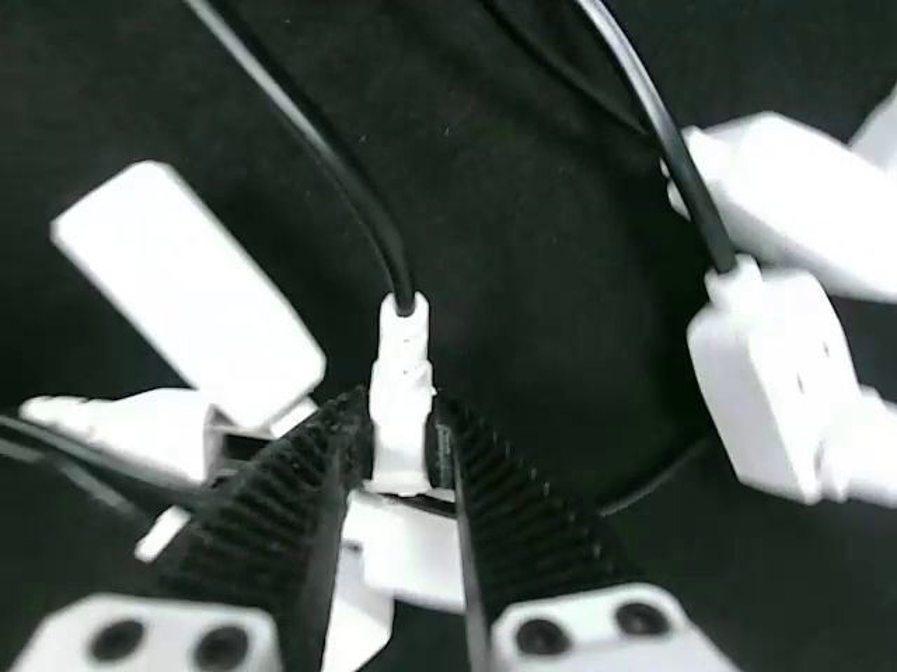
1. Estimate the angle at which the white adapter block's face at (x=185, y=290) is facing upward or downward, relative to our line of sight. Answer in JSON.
{"direction": "down", "degrees": 9}
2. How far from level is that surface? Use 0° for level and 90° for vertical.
3 degrees
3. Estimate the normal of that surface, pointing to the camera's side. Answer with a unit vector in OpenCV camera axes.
(0.21, 0.21, -0.95)
